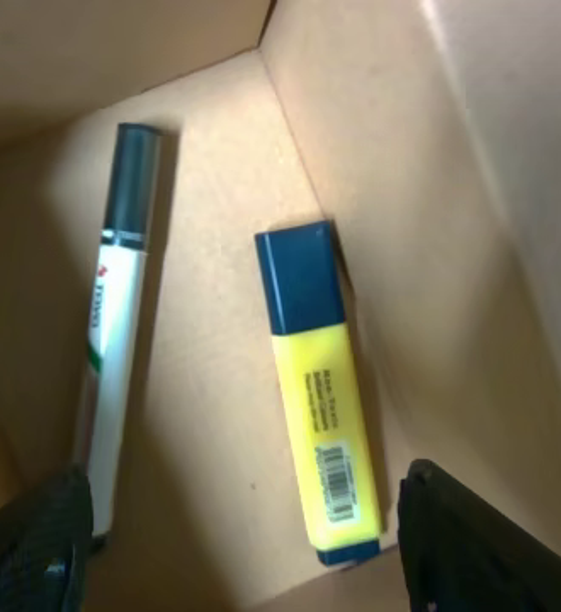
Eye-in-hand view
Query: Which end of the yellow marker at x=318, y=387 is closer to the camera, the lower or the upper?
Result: upper
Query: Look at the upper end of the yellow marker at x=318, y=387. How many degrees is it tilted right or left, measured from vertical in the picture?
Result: 10 degrees left
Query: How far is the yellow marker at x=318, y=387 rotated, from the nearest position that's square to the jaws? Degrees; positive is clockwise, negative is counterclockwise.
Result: -12
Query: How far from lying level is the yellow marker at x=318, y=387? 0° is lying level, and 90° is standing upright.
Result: 0 degrees
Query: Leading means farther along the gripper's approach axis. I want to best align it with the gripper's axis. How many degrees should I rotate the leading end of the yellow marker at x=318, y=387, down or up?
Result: turn it 71 degrees down
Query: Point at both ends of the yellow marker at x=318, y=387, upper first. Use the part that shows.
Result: x=289, y=227 and x=350, y=562
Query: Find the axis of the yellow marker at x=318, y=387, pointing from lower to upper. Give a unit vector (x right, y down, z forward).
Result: [-0.18, -0.98, -0.12]
